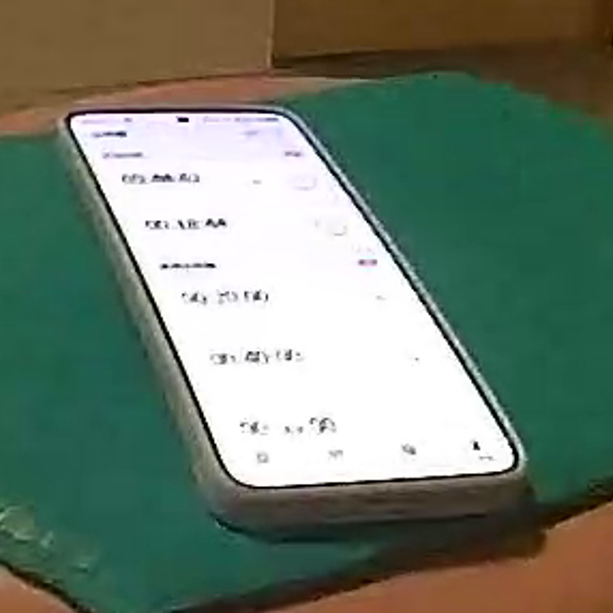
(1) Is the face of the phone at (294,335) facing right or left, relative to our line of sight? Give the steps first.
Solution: Normal (right, down, forward): (0.19, -0.82, -0.54)
Result: Right
